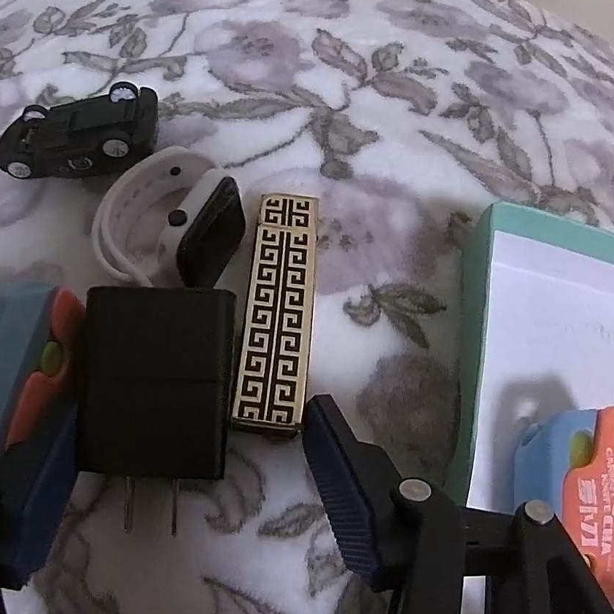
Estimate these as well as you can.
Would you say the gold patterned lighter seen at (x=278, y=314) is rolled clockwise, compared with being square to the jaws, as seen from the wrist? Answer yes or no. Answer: yes
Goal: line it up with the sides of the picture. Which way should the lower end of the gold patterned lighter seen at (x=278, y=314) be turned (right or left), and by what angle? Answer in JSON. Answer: {"turn": "right", "degrees": 7}
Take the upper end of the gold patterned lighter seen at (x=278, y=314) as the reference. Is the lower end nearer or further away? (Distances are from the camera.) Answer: nearer
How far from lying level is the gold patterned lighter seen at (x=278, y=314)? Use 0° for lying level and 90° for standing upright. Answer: 0 degrees
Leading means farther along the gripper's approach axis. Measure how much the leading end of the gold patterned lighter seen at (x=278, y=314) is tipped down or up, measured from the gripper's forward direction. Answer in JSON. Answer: {"direction": "up", "degrees": 48}
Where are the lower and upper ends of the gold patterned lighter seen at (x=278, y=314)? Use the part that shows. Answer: (x=260, y=433) and (x=291, y=194)
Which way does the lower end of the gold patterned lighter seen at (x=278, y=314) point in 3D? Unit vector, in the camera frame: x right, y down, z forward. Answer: x=-0.08, y=0.90, z=-0.43
